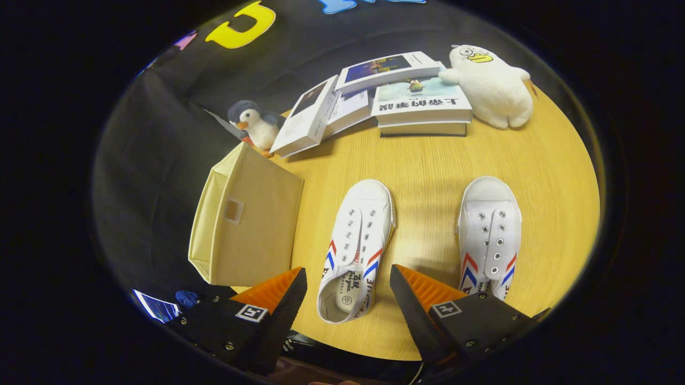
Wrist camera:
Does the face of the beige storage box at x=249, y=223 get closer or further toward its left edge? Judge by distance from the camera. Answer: Closer
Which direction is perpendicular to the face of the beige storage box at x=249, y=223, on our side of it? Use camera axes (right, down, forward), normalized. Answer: [0.89, -0.13, -0.45]
